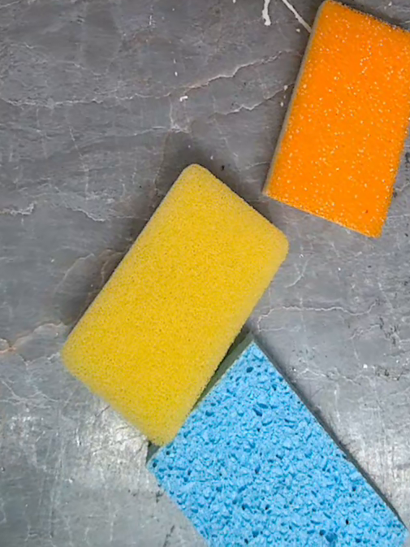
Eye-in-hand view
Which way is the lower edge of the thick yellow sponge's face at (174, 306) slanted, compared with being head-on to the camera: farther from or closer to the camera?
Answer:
Farther.
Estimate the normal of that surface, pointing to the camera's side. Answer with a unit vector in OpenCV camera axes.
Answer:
[0.06, 0.16, -0.99]
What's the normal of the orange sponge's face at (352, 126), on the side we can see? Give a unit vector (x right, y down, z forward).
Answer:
[0.04, 0.17, -0.99]
